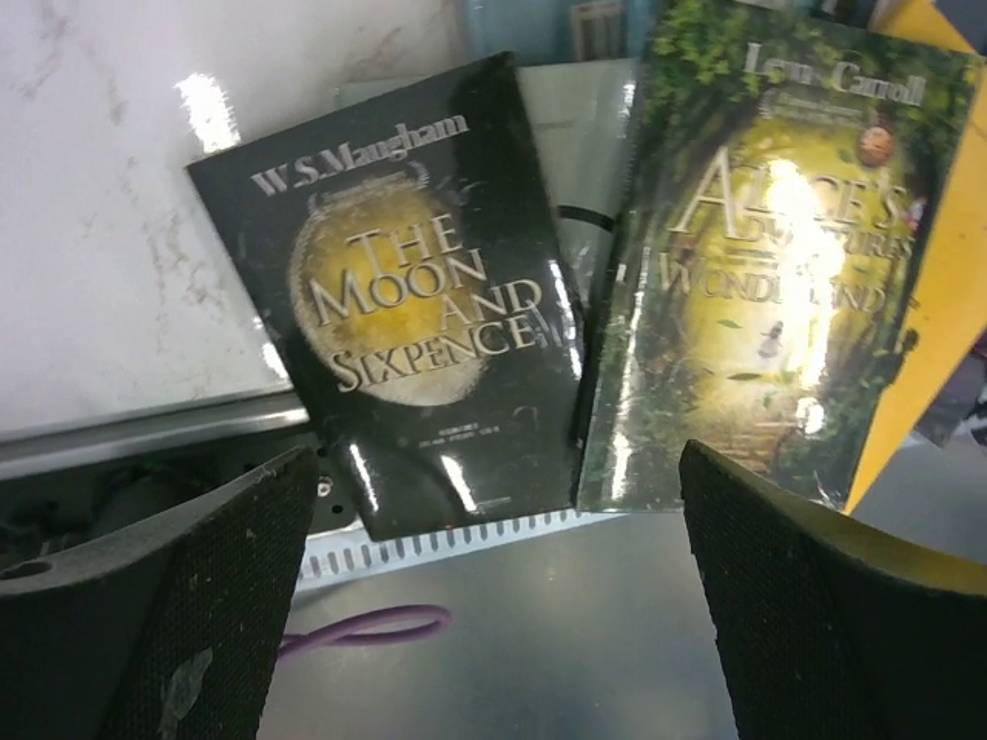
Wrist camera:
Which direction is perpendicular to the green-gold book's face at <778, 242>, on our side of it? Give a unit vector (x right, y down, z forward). [0.19, 0.30, -0.94]
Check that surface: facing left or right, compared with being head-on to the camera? Right.
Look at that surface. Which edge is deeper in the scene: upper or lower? Lower.
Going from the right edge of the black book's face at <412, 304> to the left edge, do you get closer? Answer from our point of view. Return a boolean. False
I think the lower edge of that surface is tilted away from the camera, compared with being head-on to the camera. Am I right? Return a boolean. True
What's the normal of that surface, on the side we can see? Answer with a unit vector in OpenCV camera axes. [-0.09, 0.42, -0.90]
